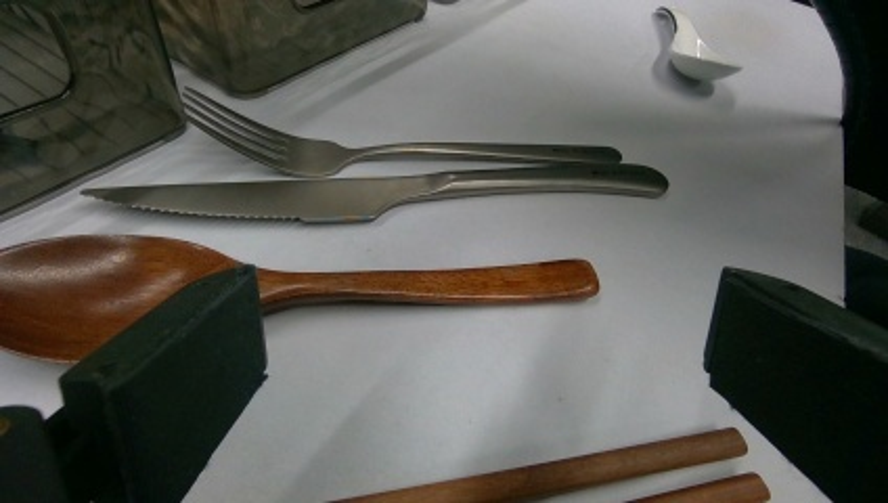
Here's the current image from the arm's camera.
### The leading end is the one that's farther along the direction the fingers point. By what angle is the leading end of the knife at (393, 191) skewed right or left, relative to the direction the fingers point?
Right by 72°

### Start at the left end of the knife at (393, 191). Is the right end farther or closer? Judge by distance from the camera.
Farther

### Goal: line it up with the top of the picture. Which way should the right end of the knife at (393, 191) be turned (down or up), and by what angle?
Turn it down by 4°

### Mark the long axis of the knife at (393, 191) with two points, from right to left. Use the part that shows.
(667, 172) and (85, 213)

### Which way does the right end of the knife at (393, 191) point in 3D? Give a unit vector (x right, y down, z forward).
x=0.95, y=-0.11, z=0.30

